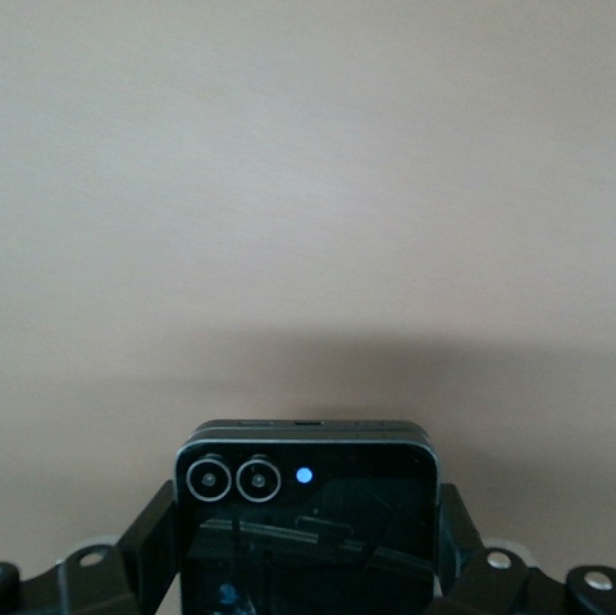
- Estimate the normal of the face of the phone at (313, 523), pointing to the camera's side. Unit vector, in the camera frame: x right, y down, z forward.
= (-0.05, 0.12, -0.99)
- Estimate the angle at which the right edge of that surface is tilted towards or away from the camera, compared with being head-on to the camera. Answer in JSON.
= {"direction": "towards", "degrees": 2}
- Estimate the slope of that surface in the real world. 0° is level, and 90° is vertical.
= 1 deg
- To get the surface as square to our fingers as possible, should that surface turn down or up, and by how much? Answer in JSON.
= {"turn": "up", "degrees": 2}
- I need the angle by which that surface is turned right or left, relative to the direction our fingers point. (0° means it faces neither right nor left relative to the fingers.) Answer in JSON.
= {"direction": "right", "degrees": 1}
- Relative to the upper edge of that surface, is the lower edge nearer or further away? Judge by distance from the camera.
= further away
